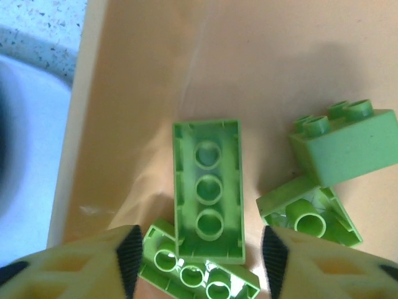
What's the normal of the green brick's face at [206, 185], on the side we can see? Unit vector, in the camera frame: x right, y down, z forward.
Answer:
x=-0.13, y=0.04, z=-0.99
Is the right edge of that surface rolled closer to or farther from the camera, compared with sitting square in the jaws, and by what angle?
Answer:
Closer to the camera by 7 deg
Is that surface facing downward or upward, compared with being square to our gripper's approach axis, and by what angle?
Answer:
Upward by 25 deg
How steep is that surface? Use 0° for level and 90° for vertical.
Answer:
7 deg
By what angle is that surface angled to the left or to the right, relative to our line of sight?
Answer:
To the left by 6 deg
